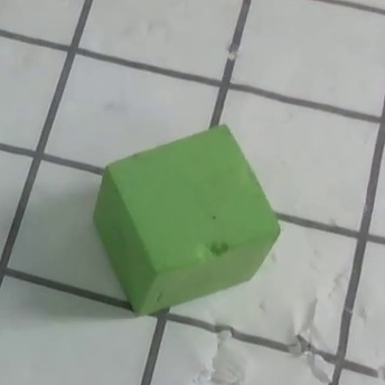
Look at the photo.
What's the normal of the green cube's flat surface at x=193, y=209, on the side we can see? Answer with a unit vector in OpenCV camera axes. x=0.18, y=-0.45, z=-0.88
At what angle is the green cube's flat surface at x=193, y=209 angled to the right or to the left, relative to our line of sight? 11 degrees right
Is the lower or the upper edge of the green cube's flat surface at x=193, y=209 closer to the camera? lower
